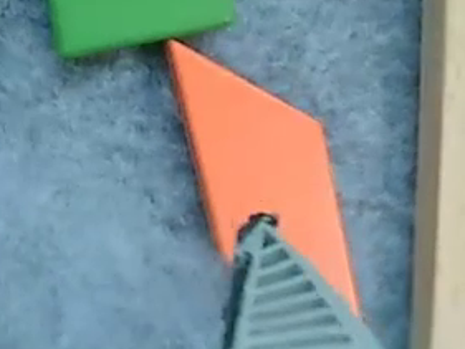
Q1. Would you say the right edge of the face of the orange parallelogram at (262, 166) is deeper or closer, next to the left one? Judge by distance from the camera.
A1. Deeper.

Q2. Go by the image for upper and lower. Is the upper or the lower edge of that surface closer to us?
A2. The upper edge.

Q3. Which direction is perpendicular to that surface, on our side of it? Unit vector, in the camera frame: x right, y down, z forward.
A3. [0.26, 0.30, -0.92]

